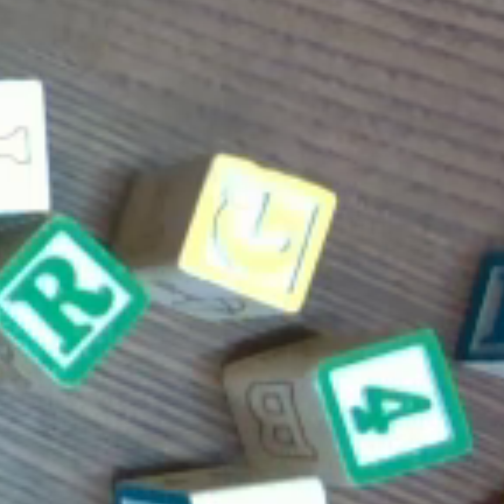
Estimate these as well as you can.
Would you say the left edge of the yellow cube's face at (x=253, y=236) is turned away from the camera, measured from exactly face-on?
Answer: no
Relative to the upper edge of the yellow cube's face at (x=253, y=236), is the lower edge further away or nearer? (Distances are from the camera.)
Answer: nearer
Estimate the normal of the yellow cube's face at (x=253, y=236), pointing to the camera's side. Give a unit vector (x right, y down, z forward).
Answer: [0.60, -0.11, -0.79]
